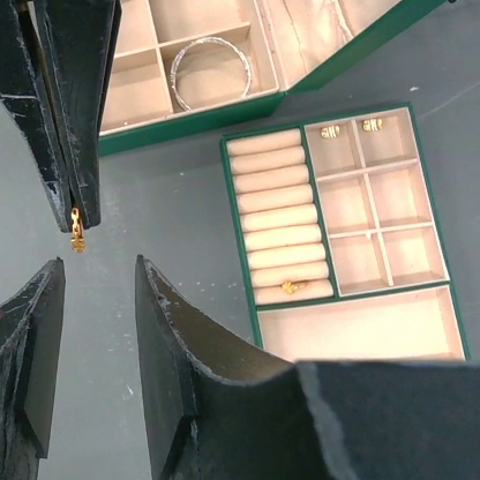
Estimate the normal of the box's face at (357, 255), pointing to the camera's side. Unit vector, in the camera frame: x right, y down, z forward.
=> [0.12, -0.02, -0.99]
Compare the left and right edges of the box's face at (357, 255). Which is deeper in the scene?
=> Right.
